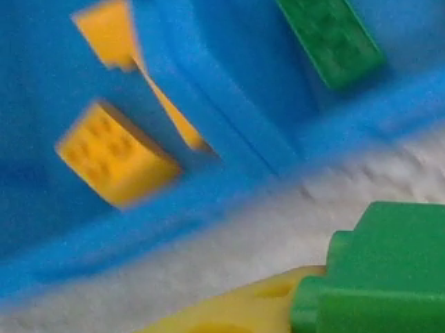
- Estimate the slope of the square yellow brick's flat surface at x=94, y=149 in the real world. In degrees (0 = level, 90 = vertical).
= 5 deg.
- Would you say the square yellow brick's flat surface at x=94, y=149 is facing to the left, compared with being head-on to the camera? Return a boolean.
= True
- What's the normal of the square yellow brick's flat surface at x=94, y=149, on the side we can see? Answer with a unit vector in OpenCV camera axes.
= x=-0.49, y=-0.20, z=-0.85
